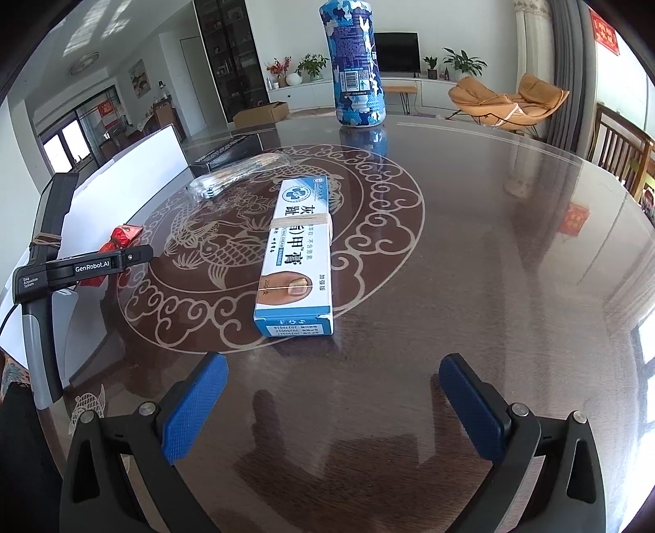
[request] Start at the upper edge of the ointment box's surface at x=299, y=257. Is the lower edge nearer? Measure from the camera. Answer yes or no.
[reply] Yes.
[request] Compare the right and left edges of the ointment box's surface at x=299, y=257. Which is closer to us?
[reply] Right.
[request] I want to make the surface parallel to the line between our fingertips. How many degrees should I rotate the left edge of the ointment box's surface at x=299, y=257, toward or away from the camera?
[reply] Turn it 4 degrees toward the camera.
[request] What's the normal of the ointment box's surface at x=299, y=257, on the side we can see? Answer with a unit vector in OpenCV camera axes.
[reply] (-0.08, -0.67, -0.74)
